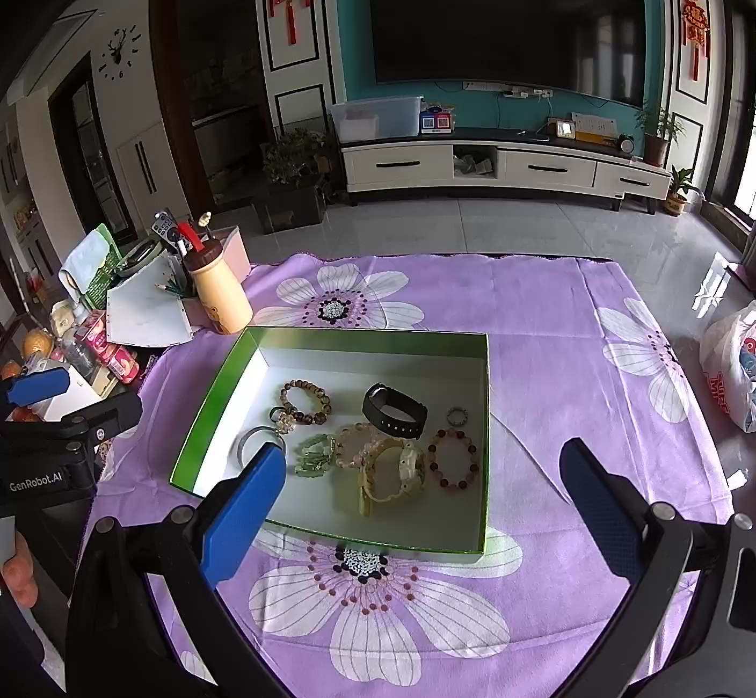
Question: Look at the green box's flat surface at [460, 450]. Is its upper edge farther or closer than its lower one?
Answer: Farther

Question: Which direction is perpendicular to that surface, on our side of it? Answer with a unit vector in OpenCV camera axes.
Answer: [-0.16, -0.67, -0.72]

